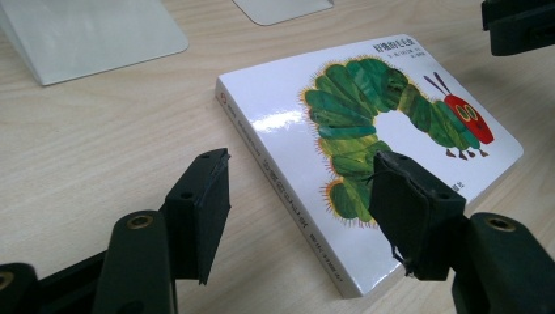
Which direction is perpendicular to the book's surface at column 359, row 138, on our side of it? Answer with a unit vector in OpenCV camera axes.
[0.27, -0.48, -0.84]

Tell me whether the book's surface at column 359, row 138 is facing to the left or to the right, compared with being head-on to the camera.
Right.

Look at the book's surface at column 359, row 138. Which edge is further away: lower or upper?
Upper.

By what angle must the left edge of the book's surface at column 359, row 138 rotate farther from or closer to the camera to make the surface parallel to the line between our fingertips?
Turn it farther from the camera by 16°.

